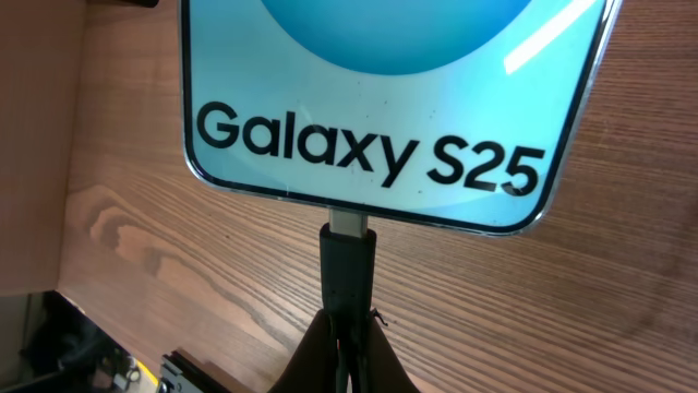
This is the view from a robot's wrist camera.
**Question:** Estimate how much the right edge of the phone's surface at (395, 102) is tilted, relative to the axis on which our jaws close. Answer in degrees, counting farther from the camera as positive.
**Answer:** -8

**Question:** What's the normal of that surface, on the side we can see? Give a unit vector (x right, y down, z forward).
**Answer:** [-0.13, 0.30, -0.95]

